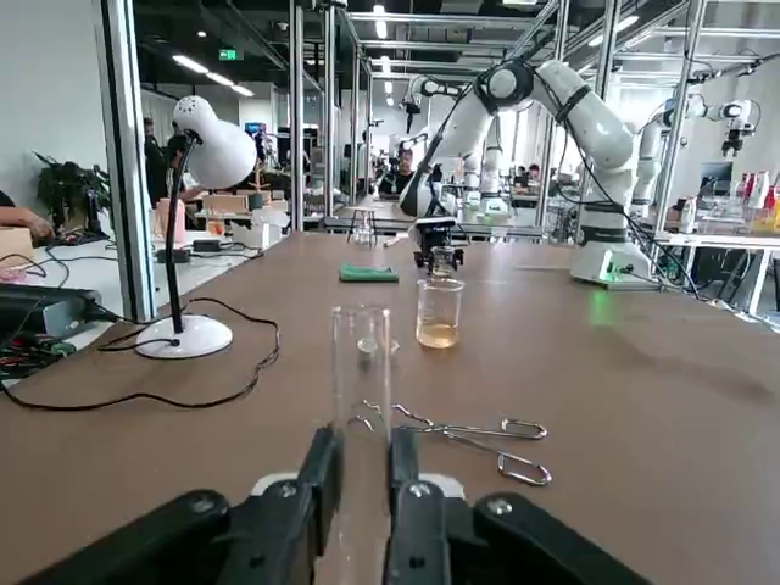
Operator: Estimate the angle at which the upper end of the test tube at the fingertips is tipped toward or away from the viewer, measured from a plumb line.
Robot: 17° away
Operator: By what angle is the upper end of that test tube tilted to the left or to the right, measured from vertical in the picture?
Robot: 1° left
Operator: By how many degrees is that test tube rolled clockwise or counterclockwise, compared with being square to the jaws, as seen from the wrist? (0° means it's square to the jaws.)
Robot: 1° CCW
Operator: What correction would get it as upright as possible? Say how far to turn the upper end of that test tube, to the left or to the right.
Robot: turn it 2° right
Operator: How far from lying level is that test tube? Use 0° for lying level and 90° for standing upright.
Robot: 73°
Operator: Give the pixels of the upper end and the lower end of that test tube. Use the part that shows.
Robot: (362,306) and (366,584)
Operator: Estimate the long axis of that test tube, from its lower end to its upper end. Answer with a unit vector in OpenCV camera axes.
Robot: [-0.01, -1.00, 0.04]
